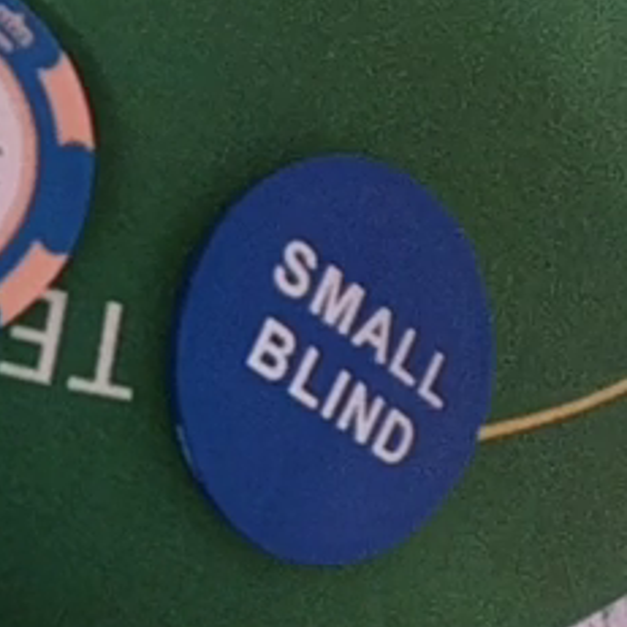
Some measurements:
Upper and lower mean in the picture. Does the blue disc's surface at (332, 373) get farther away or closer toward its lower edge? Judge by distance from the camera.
Farther away.
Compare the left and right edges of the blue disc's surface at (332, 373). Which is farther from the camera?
Right.
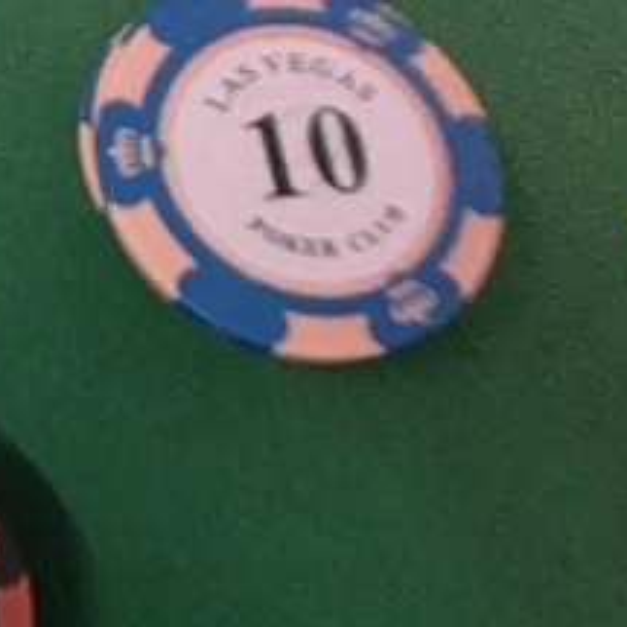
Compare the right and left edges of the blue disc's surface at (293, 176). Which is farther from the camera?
Right.
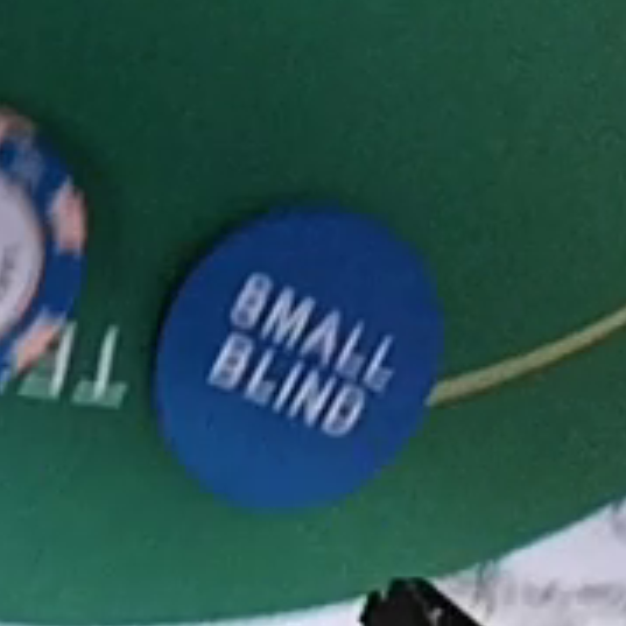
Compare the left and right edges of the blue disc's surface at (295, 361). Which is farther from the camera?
Right.
